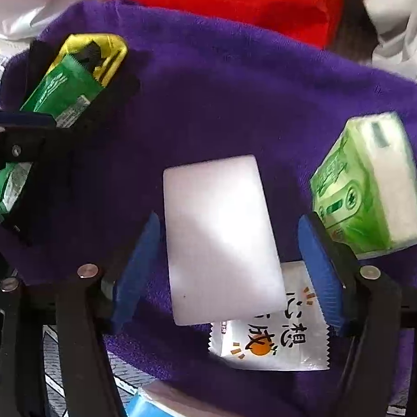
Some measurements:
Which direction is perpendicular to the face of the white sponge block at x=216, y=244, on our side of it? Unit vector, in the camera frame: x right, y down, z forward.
x=-0.16, y=-0.32, z=-0.93
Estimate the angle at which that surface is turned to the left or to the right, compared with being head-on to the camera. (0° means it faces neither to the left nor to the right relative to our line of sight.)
8° to the left
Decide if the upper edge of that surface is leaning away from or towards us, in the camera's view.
away from us
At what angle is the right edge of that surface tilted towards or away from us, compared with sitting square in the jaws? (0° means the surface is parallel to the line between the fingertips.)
6° towards us
